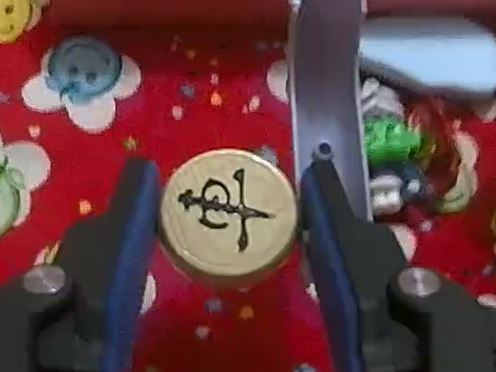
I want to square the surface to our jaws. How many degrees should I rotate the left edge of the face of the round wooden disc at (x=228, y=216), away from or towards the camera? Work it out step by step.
Normal (right, down, forward): x=0.00, y=-0.31, z=-0.95
Line between the fingertips: x=1.00, y=0.00, z=0.06
Result: turn it 3° towards the camera
